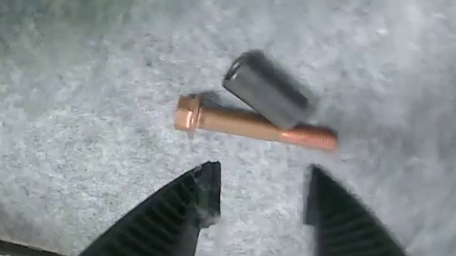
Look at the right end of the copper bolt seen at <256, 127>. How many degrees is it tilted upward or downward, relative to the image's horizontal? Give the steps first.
Ends: right <337, 143>; left <175, 111>
Result: 11 deg downward

